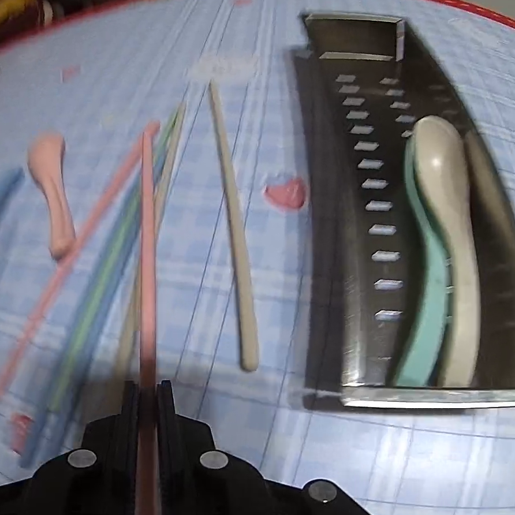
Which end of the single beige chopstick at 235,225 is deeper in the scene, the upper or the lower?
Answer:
Upper.
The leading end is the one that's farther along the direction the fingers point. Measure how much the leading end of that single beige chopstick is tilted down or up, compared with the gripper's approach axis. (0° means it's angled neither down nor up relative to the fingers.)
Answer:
Up by 51 degrees.
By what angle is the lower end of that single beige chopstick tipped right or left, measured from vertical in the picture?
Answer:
Right by 8 degrees.
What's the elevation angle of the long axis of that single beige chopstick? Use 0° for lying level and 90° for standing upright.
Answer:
1 degree.
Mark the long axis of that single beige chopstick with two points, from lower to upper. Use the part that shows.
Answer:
250,372 and 209,81
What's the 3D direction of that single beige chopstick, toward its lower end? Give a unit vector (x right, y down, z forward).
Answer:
[0.12, 0.85, -0.51]
